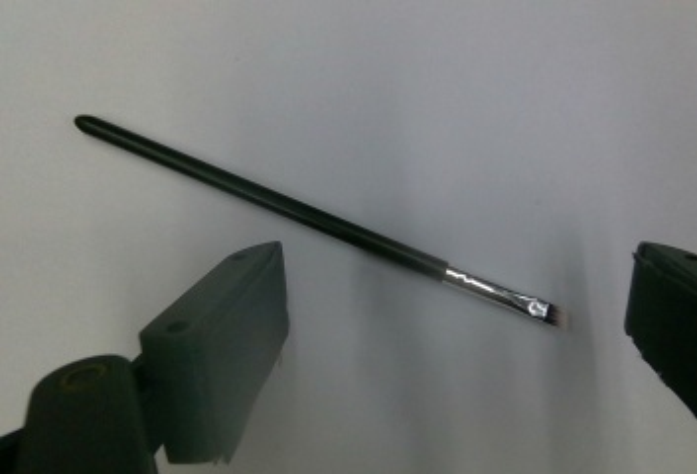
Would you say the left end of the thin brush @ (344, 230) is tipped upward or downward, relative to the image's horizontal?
up
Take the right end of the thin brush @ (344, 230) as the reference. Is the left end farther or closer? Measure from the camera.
farther
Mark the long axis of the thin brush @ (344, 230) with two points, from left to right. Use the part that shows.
(76, 118) and (566, 323)
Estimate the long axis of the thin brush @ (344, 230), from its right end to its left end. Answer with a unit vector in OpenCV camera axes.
(-0.91, -0.39, 0.15)
